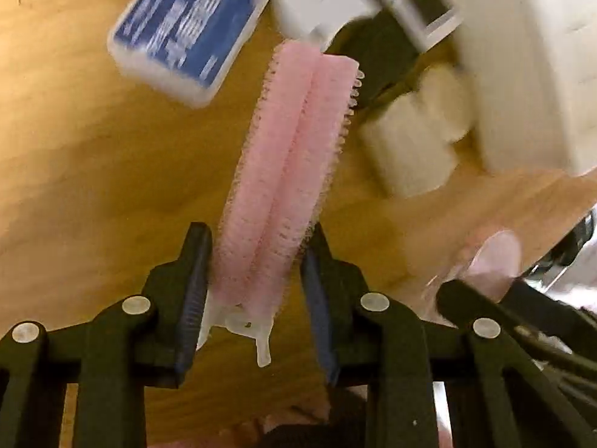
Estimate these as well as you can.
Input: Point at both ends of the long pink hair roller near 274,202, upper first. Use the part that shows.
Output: 325,49 and 219,352
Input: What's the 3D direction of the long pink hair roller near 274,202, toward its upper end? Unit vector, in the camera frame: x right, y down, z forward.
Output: x=0.33, y=-0.91, z=-0.25
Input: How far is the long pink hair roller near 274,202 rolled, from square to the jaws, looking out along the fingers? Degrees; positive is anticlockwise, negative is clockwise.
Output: -18
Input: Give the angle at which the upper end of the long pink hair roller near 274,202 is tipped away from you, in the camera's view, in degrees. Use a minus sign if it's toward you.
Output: -16
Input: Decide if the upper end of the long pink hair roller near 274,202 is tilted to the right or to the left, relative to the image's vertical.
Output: To the right.
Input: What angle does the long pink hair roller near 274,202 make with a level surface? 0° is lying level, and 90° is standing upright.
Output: 16 degrees.
